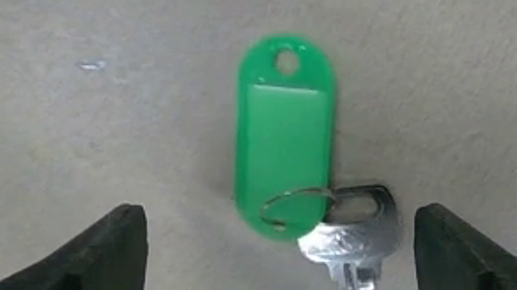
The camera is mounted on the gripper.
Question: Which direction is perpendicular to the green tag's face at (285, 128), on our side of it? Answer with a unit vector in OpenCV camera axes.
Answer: x=-0.23, y=0.24, z=-0.94

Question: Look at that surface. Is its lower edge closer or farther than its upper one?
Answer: farther

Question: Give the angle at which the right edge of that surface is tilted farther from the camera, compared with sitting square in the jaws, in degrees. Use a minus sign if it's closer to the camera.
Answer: -11

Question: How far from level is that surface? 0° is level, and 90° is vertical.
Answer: 6°

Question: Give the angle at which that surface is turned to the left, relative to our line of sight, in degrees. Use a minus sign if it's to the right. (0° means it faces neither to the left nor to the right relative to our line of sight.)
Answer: 11

